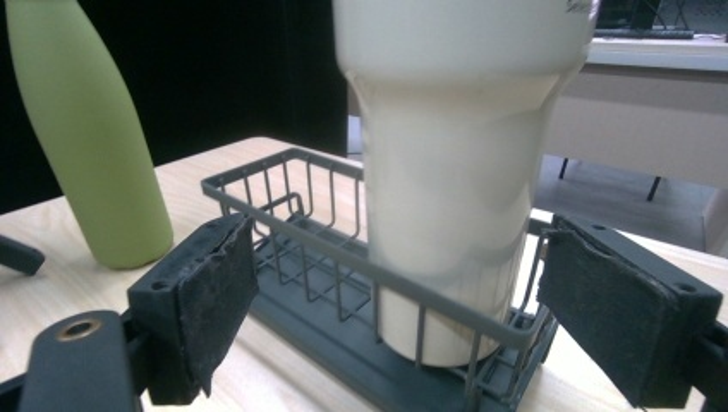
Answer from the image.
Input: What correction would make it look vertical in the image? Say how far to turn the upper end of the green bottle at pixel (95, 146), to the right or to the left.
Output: turn it to the right by 23 degrees
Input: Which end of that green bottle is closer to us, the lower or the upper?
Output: the upper end
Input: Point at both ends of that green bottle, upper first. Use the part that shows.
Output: (31, 0) and (144, 263)
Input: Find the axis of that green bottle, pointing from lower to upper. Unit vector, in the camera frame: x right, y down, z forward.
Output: x=-0.05, y=-0.87, z=-0.49
